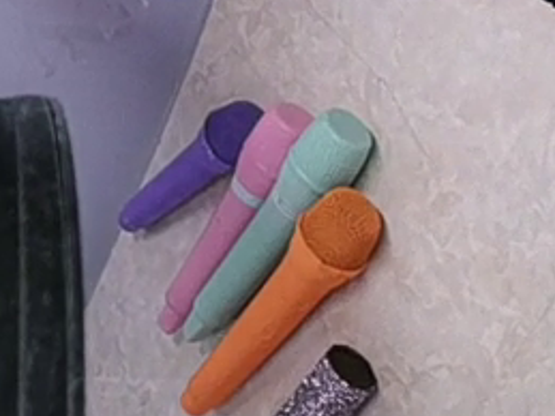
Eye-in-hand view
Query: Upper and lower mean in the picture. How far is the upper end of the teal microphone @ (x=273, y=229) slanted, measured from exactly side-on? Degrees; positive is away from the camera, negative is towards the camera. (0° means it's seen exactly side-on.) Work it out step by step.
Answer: Ends: upper (x=352, y=114); lower (x=189, y=341)
Axis, lower to upper (right, down, forward): [0.44, -0.62, -0.65]
Result: -44
